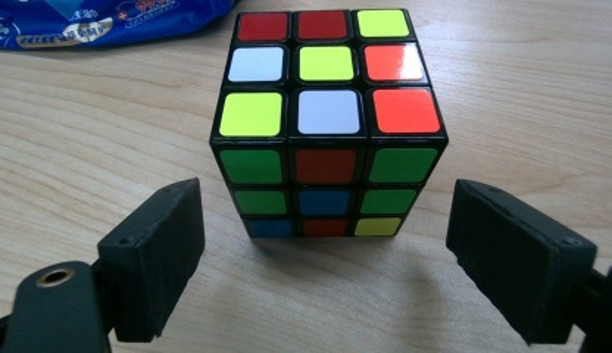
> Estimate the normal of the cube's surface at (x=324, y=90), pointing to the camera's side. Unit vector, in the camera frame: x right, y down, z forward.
(-0.02, -0.53, -0.85)
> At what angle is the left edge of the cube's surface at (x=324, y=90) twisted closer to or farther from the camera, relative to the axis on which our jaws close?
Farther by 3°.
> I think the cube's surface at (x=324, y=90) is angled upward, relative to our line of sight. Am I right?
Yes.
